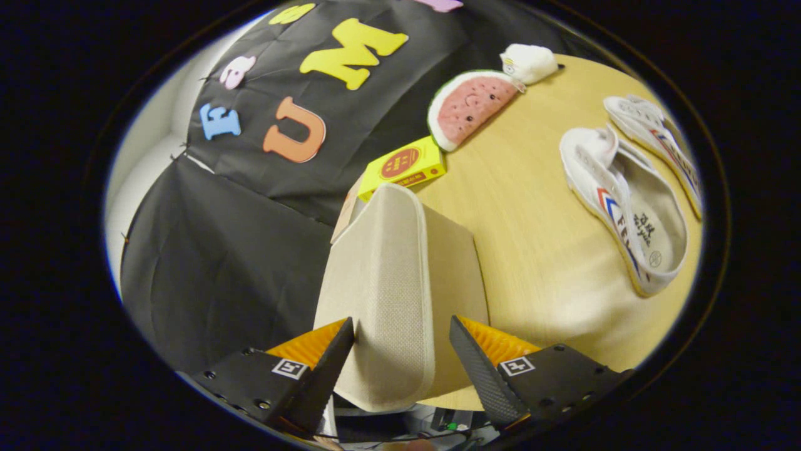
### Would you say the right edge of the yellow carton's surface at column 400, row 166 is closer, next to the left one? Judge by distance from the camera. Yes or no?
yes

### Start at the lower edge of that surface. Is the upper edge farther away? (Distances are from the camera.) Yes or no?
yes

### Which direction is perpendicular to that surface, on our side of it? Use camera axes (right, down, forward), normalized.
x=-0.54, y=-0.46, z=-0.71

